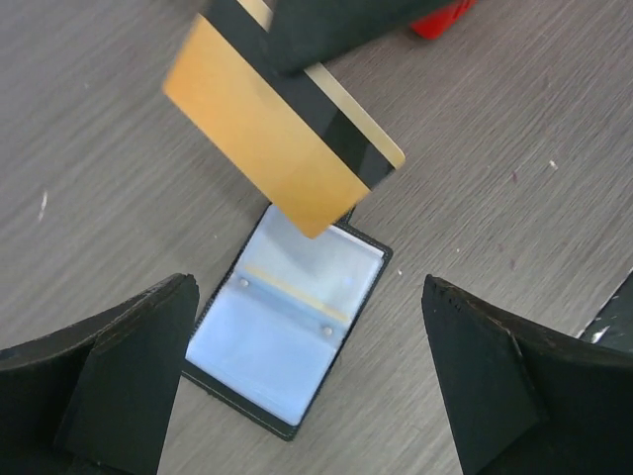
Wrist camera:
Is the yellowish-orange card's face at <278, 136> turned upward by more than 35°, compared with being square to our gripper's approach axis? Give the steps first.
Normal (right, down, forward): x=-0.39, y=0.49, z=-0.78
Fingers: x=-0.01, y=-0.77, z=0.64
Result: No.
